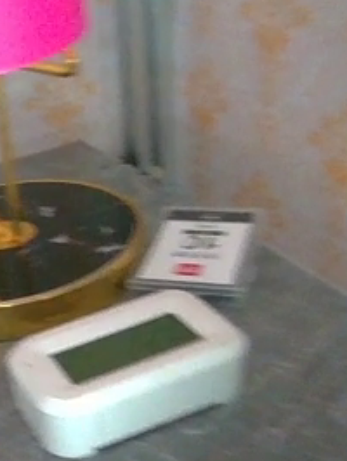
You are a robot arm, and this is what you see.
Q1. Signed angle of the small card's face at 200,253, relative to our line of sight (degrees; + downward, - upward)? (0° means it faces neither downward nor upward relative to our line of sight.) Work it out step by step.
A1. Normal (right, down, forward): x=-0.02, y=-0.89, z=-0.46
Result: -61

